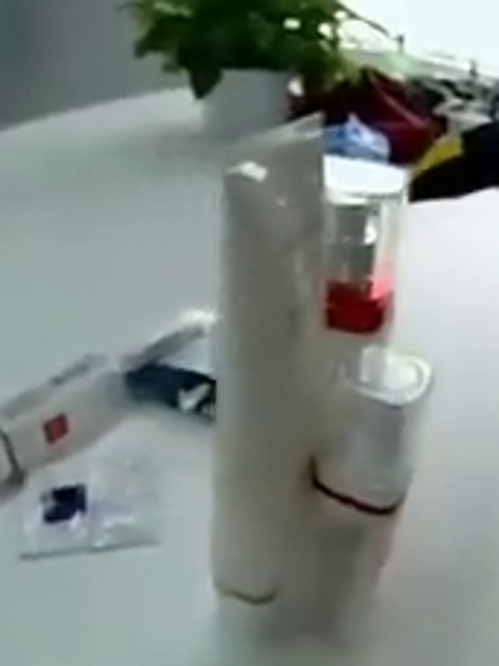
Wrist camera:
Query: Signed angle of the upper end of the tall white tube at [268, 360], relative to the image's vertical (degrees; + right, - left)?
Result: 2
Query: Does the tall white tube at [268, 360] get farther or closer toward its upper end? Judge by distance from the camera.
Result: Closer
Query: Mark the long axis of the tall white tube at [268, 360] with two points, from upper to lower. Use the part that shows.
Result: [270, 120] and [251, 603]
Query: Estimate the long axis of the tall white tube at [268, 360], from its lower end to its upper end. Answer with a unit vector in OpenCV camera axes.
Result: x=0.02, y=-0.88, z=-0.47
